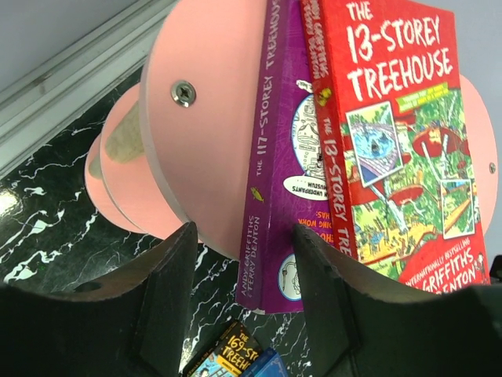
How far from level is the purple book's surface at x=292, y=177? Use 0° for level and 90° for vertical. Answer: 5°
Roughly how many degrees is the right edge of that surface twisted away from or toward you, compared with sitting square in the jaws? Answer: away by 28°
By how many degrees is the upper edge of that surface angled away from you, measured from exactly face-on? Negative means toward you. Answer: 6
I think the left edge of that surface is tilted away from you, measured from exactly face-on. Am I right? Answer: nope
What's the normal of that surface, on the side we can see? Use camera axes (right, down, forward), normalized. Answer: (0.46, -0.06, -0.88)
